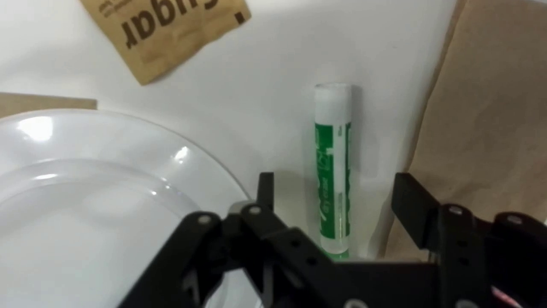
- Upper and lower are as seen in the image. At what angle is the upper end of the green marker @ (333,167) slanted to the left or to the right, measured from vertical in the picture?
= to the left by 2 degrees
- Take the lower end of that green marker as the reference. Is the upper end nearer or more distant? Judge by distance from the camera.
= nearer
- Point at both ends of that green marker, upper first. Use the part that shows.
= (330,83) and (335,254)
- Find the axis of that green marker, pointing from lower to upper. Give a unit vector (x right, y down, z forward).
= (-0.09, -0.95, -0.30)
